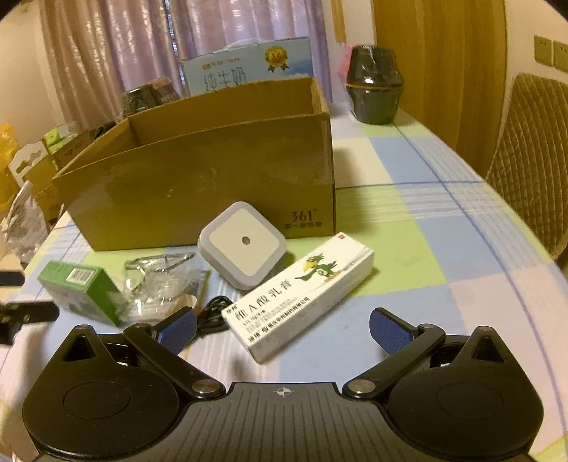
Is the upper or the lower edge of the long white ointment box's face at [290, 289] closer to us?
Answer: lower
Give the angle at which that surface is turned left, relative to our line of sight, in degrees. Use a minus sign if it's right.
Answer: 8
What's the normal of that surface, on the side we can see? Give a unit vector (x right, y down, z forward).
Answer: (-0.13, -0.77, -0.63)
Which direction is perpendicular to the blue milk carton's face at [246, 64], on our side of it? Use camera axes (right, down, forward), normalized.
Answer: (-0.02, 0.62, -0.78)
